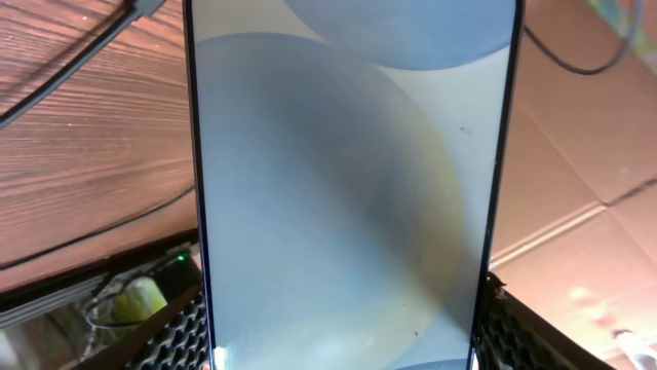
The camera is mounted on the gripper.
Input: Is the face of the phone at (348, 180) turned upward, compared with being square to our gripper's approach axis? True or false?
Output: True
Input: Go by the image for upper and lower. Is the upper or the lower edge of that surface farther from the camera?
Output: Lower
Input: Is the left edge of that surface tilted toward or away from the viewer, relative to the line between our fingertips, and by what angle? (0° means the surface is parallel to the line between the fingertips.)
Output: Away by 1°
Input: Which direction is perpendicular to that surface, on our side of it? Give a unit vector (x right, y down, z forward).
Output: [-0.02, 0.22, -0.98]
